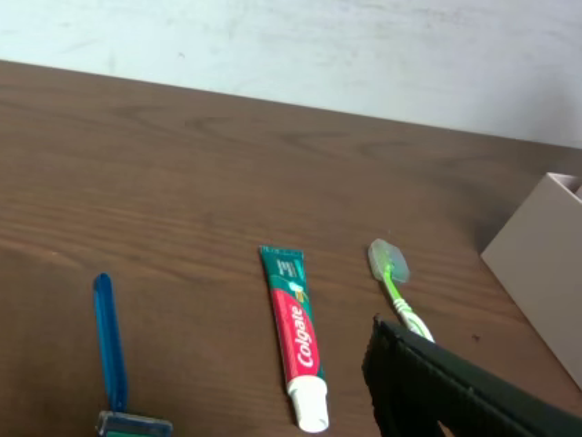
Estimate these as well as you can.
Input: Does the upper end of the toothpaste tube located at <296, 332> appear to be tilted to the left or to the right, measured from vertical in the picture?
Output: left
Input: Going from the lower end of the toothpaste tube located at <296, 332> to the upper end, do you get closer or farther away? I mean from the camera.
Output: farther away
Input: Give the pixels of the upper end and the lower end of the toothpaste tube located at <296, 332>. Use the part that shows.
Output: <280, 244> and <315, 432>
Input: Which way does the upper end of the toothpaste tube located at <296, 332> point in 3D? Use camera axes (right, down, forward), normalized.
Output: [-0.14, -0.64, 0.76]
